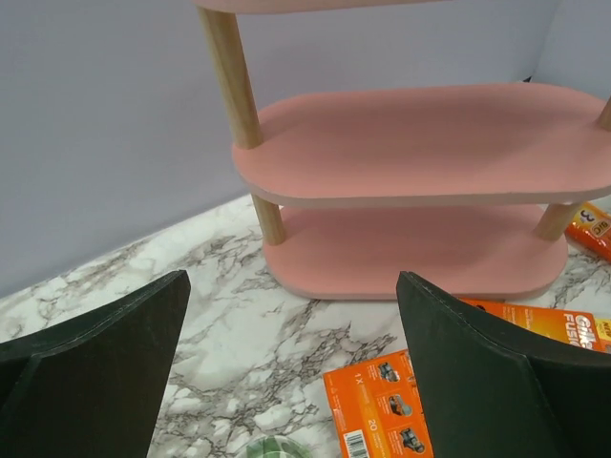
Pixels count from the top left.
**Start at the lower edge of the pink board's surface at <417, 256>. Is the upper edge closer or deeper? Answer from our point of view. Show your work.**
Normal (right, down, forward): (-0.10, -0.65, -0.75)
Result: Deeper

